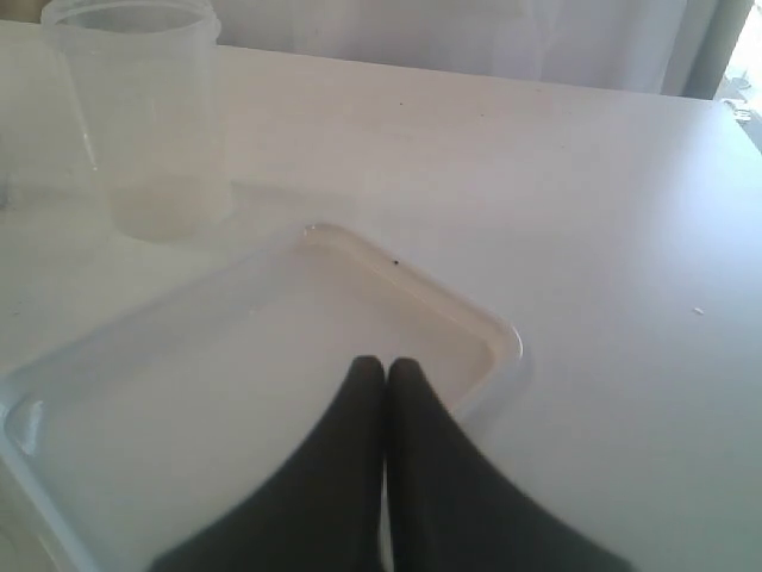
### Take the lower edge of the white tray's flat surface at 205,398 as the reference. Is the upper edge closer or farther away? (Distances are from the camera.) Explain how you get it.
Normal (right, down, forward): [0.05, -0.78, -0.63]
Result: farther away

